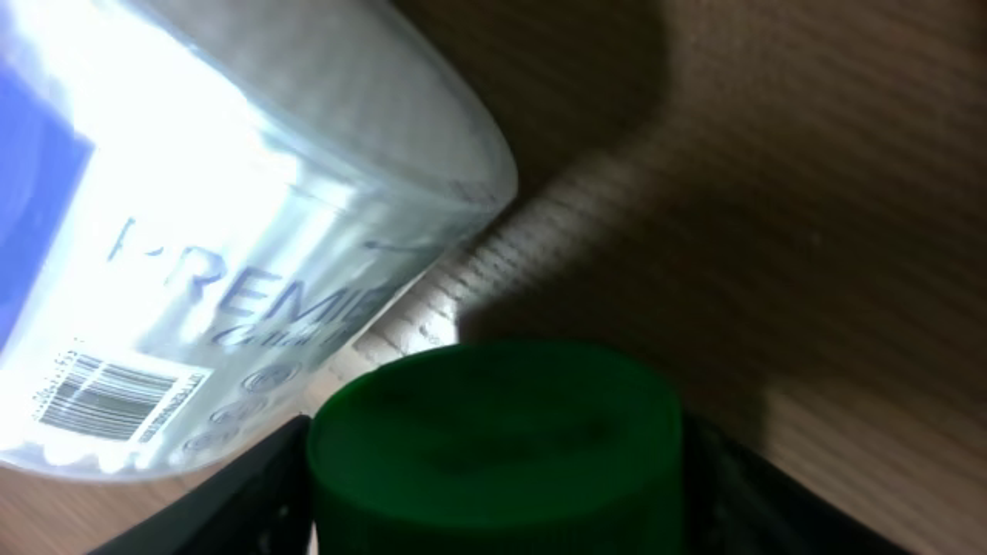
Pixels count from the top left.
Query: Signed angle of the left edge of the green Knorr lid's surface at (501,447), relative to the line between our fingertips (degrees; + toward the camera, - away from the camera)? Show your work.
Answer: Normal (right, down, forward): [-0.03, -0.93, -0.37]
Line between the fingertips: [1.00, 0.01, 0.00]
Result: -2
